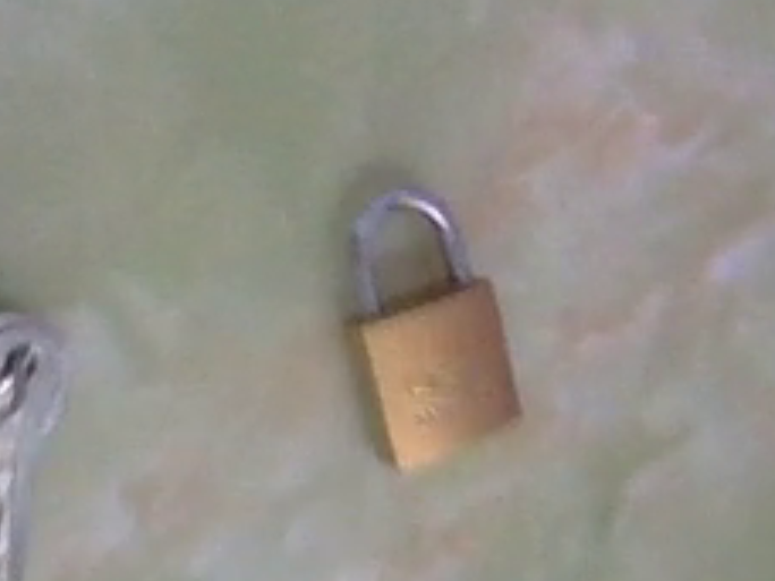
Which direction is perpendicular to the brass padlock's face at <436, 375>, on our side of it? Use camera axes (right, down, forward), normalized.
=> x=0.49, y=0.15, z=-0.86
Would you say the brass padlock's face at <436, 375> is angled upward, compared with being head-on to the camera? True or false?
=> False
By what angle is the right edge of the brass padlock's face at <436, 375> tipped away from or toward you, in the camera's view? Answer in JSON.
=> {"direction": "away", "degrees": 32}
